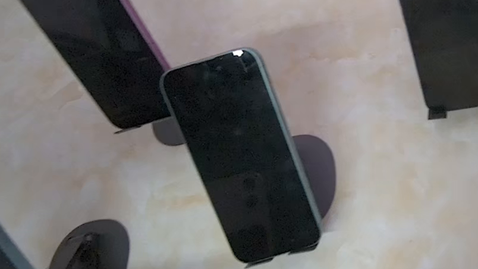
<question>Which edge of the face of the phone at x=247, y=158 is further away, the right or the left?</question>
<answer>The left edge</answer>
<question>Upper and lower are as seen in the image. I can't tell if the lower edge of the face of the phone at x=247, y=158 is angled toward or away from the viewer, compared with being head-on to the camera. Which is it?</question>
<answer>Away from the viewer</answer>
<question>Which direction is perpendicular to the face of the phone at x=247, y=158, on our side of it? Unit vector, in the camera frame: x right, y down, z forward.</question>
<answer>(-0.39, 0.31, -0.86)</answer>
